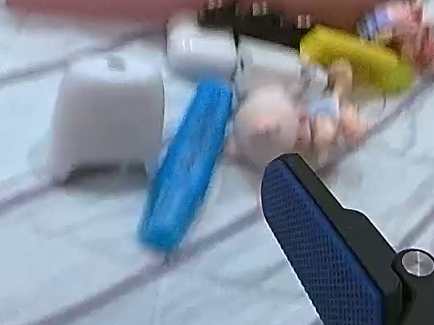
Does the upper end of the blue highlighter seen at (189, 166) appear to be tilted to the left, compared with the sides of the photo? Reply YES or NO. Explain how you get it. Ends: upper (220, 81); lower (154, 249)
Result: NO
